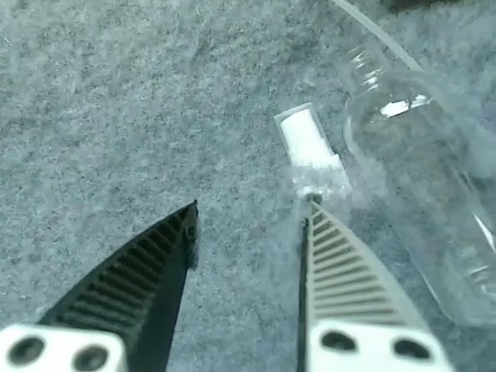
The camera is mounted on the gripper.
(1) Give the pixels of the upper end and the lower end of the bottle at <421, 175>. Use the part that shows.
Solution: <372, 41> and <475, 327>
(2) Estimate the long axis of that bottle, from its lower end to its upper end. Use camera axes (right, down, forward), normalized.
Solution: (-0.35, -0.93, -0.13)
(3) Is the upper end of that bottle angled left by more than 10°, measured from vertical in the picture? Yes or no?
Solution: Yes
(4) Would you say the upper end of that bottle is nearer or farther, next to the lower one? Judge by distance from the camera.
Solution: Nearer
